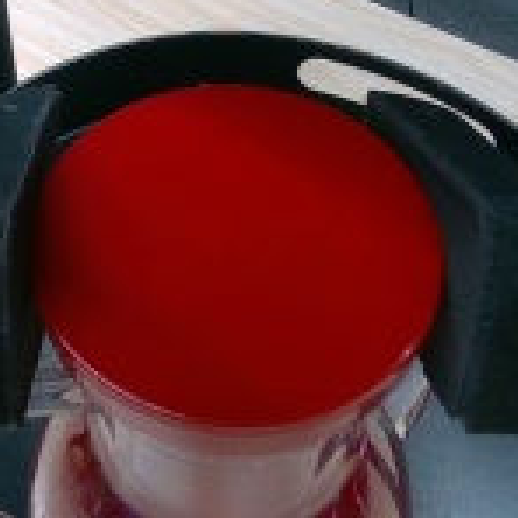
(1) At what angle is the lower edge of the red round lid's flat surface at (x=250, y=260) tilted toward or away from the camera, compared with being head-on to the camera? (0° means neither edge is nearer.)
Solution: Toward the camera by 34°
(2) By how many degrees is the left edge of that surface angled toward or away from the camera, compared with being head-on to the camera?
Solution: Toward the camera by 7°
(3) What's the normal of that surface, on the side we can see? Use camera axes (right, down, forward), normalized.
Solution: x=0.11, y=-0.55, z=-0.83
